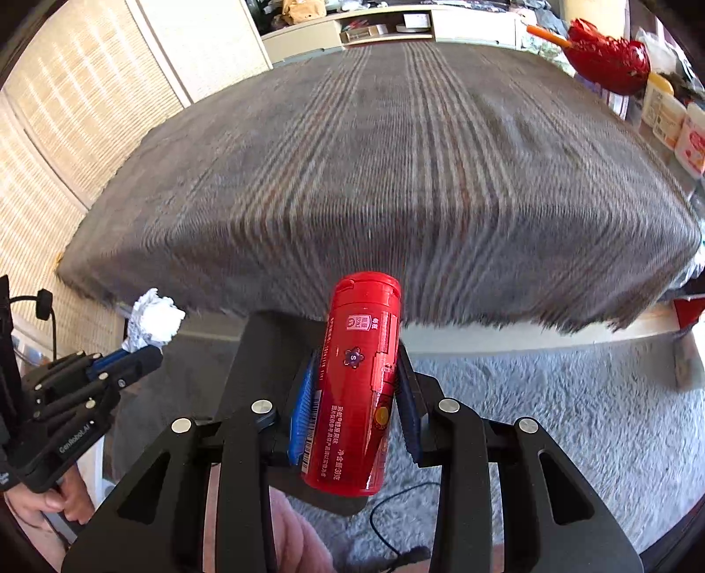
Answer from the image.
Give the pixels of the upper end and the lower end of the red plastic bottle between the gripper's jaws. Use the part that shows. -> 368,271 and 339,495
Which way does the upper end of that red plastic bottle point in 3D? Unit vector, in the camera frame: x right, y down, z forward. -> (0.12, -0.88, 0.46)
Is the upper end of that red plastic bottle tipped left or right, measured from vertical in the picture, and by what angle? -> right by 7 degrees
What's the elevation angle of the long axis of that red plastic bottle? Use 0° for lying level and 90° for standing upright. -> 0 degrees
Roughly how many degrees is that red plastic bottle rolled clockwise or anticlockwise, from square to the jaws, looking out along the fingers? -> clockwise by 9 degrees
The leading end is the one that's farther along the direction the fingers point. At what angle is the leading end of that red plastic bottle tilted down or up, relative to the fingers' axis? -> up by 48 degrees
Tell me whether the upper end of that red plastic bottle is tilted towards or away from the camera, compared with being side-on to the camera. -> away
